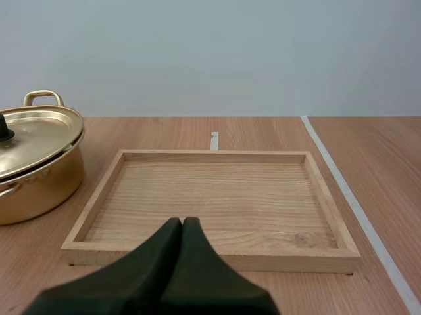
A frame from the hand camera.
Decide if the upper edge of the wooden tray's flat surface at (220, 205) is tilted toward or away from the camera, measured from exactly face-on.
Away.

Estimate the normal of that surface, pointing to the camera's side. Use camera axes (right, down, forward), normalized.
(-0.02, -0.81, -0.59)

